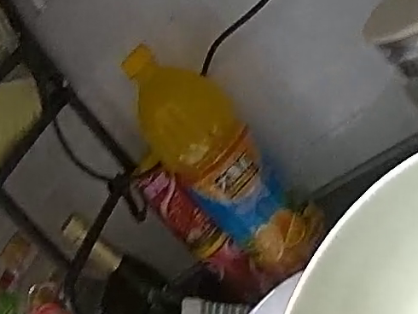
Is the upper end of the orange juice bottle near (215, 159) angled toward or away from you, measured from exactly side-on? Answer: toward me
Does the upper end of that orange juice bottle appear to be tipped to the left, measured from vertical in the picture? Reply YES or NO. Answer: YES
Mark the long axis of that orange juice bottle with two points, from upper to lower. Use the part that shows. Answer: (136, 46) and (302, 267)
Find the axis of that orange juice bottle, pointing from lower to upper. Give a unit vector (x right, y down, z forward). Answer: (-0.63, -0.76, -0.14)
